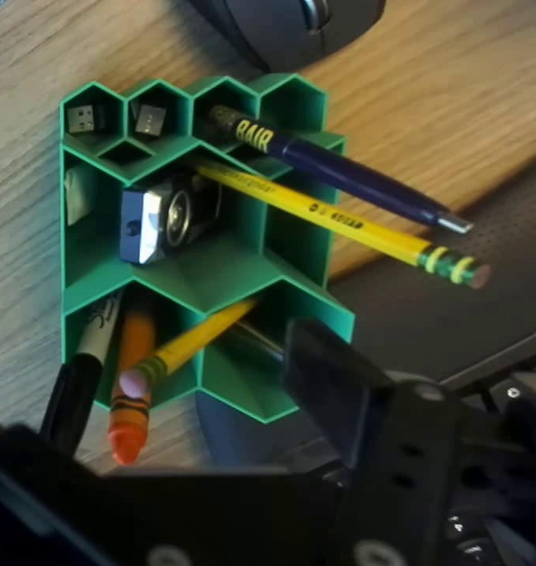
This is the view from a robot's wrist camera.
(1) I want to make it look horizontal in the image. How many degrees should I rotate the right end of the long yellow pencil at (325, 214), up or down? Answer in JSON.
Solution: {"turn": "up", "degrees": 22}
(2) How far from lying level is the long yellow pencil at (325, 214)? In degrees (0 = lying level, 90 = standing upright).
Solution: 62 degrees
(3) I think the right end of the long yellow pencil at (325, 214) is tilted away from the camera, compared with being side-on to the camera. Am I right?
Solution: no
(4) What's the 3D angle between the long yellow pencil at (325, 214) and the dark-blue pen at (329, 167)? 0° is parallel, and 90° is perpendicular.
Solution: 6 degrees
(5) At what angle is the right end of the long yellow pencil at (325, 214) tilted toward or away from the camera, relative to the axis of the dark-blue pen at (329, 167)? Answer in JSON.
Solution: {"direction": "toward", "degrees": 3}
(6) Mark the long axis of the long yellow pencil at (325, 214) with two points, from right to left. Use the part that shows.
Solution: (487, 280) and (190, 160)
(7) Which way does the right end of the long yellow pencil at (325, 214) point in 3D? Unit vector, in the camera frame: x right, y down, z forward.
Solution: x=0.66, y=0.42, z=-0.62
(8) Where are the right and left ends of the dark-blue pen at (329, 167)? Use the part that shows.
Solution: (469, 230) and (209, 113)
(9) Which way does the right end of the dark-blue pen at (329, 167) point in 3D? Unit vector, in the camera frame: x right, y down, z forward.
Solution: x=0.64, y=0.51, z=-0.57
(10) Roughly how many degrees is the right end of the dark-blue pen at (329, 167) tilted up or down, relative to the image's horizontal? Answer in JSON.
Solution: {"direction": "down", "degrees": 24}
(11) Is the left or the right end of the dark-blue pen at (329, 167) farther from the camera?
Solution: left
